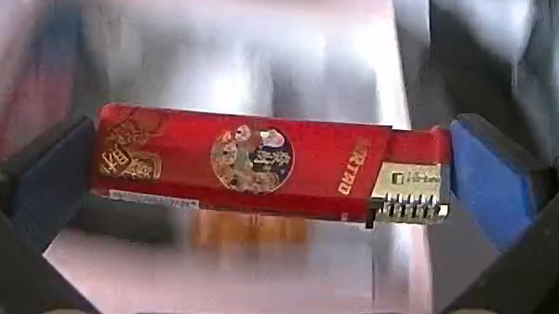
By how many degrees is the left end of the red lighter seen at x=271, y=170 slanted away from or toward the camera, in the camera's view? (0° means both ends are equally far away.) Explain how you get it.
Ends: left x=94, y=146; right x=449, y=184
Axis, right to left (right, down, forward): [-0.99, -0.11, -0.08]
Result: Toward by 4°.
